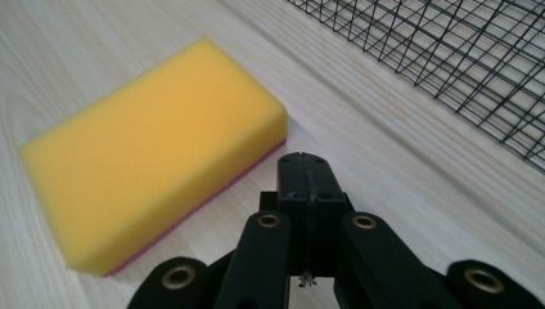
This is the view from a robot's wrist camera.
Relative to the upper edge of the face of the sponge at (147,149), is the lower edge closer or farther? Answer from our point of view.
Closer.
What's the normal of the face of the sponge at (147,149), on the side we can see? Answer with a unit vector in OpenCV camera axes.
[-0.06, -0.44, -0.90]
